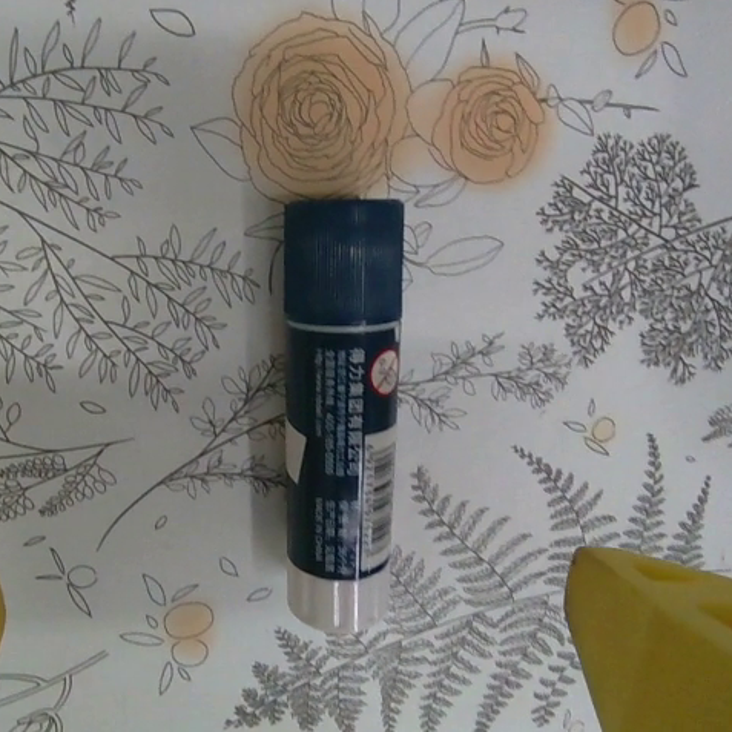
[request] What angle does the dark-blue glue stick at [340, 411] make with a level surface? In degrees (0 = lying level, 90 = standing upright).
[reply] 0°.
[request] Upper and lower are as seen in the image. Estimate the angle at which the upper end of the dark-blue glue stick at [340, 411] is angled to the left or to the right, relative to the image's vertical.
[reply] 2° right.
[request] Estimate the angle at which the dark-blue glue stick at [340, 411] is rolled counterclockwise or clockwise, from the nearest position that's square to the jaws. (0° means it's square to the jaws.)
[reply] 1° CW.
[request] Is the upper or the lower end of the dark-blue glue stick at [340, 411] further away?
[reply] Lower.
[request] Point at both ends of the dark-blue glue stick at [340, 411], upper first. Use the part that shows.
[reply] [345, 200] and [333, 632]
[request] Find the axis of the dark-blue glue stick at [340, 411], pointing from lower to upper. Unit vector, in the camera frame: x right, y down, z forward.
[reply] [0.04, -0.97, -0.25]
